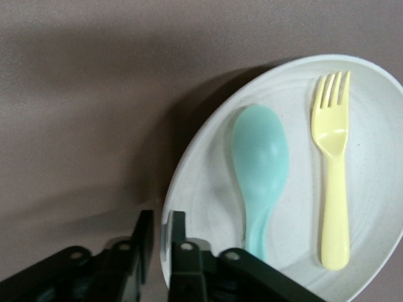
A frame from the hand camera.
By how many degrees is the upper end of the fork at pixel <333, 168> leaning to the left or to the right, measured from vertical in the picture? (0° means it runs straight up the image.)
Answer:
3 deg left
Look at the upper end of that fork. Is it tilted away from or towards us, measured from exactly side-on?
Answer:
towards
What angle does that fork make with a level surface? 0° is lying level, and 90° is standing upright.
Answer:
2 deg
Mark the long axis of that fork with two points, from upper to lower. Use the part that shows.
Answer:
<328, 73> and <338, 271>
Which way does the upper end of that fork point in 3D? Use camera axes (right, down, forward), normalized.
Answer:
(-0.19, -0.91, -0.36)
